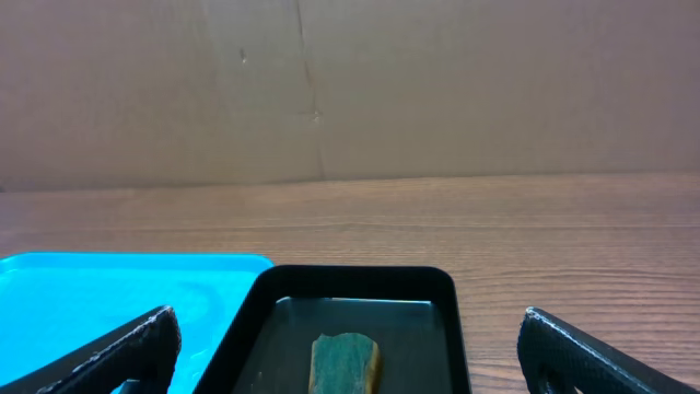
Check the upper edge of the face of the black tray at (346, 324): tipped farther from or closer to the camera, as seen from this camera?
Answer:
farther from the camera
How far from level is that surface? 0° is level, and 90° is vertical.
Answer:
1°
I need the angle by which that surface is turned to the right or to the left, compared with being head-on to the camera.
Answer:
7° to the left
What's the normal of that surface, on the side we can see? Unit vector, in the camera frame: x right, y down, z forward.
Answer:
(-0.08, -0.89, -0.44)
